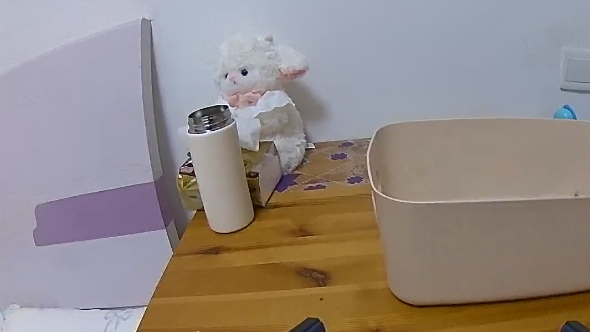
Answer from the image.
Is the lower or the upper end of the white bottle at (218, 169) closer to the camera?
the upper end

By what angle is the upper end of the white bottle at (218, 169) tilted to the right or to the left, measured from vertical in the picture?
to the left by 11 degrees

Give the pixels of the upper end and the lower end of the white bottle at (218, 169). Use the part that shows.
(207, 106) and (232, 231)

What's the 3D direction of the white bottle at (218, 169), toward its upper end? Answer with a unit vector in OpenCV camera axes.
[-0.13, -0.92, -0.37]

